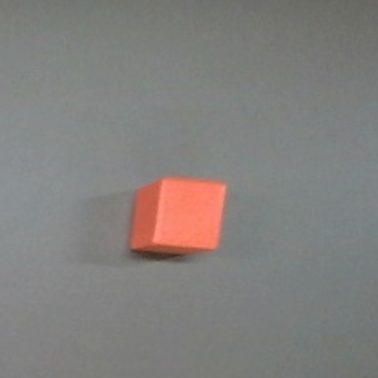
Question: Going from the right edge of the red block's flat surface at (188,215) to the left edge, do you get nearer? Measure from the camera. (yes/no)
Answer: yes

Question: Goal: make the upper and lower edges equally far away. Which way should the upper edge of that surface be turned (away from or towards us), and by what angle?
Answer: turn it 4 degrees towards us

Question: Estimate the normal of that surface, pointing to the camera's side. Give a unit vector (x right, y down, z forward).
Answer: [0.45, -0.09, -0.89]

